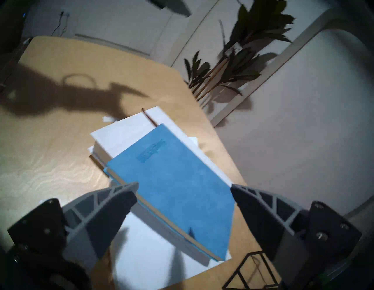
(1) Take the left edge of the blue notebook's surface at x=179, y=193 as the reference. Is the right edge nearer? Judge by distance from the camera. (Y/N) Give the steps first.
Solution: Normal (right, down, forward): x=0.58, y=-0.56, z=-0.59
Result: N
